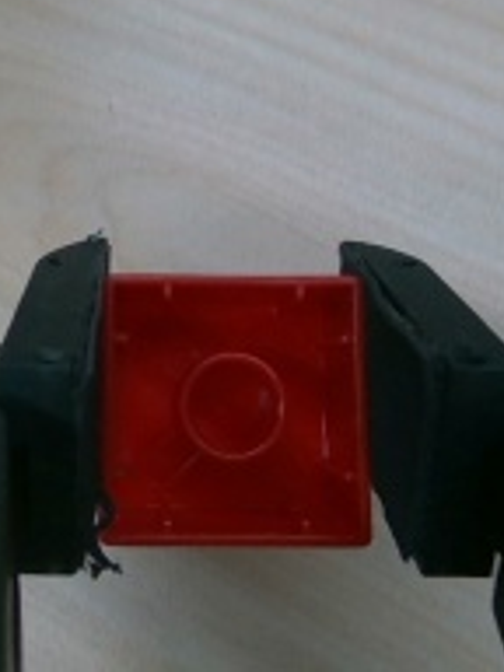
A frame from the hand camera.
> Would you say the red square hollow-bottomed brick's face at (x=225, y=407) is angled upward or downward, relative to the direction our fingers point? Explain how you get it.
Normal (right, down, forward): (0.08, -0.13, -0.99)
Fingers: (-0.12, -0.41, 0.90)
Result: Upward.
